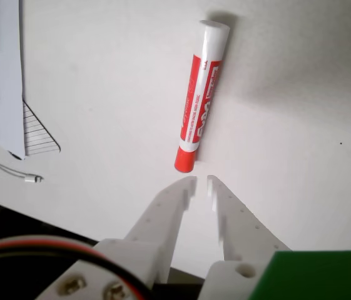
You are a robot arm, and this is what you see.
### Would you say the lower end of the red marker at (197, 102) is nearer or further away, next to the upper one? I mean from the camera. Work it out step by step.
Ends: lower (182, 171); upper (215, 21)
Axis, upper to lower (right, down, forward): x=-0.13, y=0.74, z=0.66
Result: Further away

